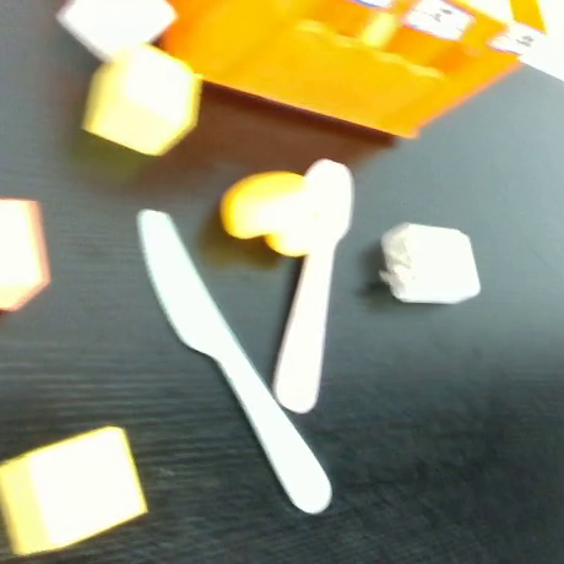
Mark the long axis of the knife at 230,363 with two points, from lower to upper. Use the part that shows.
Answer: 325,509 and 133,215
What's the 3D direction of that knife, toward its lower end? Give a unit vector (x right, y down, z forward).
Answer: [0.54, 0.84, -0.04]
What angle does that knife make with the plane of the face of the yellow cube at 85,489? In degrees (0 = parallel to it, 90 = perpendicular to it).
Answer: 6 deg
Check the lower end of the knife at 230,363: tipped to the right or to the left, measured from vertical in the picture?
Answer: right
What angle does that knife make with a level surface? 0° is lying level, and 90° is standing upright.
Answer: 2 deg
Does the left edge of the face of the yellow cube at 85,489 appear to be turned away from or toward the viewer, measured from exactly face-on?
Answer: toward
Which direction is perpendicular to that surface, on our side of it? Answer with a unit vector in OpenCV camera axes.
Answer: [0.60, -0.30, -0.74]
